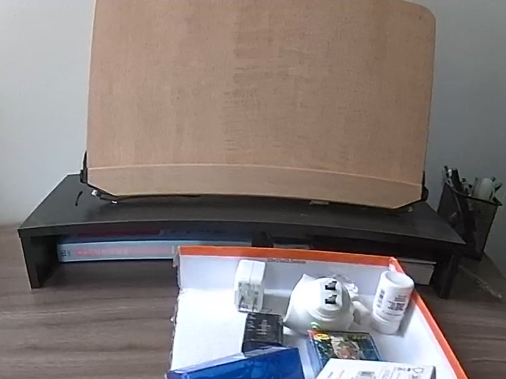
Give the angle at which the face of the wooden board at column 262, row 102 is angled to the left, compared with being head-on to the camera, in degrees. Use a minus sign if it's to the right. -4
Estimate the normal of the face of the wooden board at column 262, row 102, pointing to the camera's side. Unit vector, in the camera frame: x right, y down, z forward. x=0.06, y=0.06, z=-1.00
